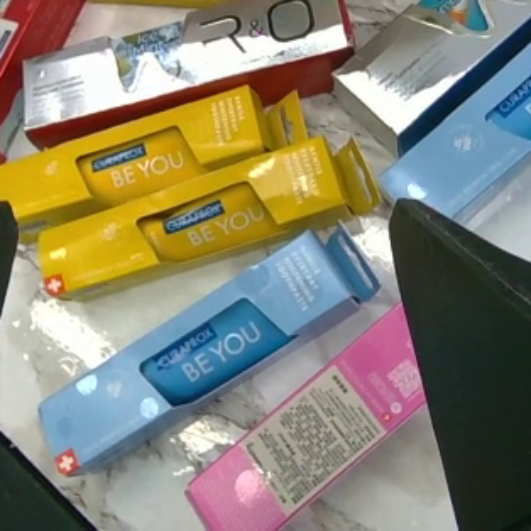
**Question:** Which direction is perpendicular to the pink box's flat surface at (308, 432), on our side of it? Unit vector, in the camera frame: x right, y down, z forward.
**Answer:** (-0.24, -0.16, -0.96)

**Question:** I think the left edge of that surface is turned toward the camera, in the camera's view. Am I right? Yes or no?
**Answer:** No.

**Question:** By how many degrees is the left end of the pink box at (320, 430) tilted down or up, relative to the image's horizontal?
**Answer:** Down by 40 deg.

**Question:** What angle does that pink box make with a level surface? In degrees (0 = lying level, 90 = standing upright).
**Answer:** 0 deg.

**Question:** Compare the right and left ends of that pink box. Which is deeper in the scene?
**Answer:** Left.

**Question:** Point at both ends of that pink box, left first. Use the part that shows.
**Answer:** (205, 525) and (428, 339)

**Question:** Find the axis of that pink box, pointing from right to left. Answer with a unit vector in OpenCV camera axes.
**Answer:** (-0.77, 0.64, 0.08)

